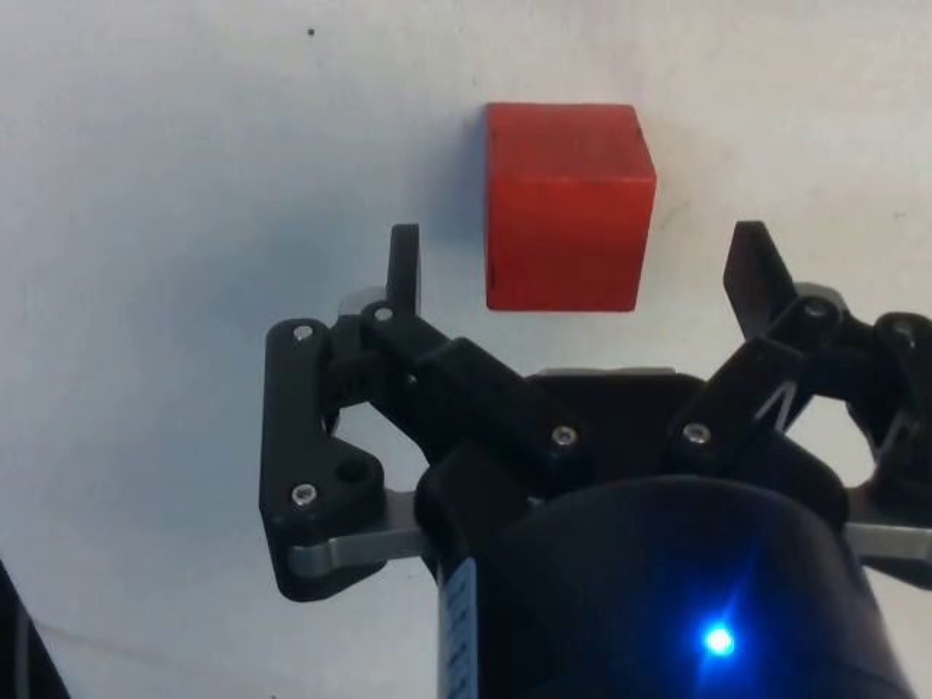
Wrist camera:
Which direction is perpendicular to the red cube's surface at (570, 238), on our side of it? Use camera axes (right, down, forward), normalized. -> [-0.01, 0.66, -0.75]
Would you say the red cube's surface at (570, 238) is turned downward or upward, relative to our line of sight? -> down
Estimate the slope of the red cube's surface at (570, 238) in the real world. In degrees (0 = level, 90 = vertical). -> 2 degrees
